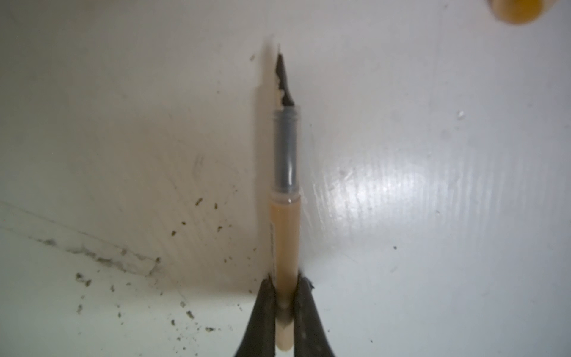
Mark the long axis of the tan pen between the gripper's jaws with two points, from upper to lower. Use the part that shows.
x=285, y=53 and x=285, y=350
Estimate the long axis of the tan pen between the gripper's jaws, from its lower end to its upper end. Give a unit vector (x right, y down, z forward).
[0.00, -0.96, -0.29]
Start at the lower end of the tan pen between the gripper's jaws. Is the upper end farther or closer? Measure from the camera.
Closer
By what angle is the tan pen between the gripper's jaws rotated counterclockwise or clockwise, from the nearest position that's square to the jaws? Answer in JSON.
{"direction": "none", "degrees": 0}
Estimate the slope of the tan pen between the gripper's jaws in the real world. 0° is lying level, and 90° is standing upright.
5°
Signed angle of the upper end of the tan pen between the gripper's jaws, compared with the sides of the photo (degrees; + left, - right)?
0
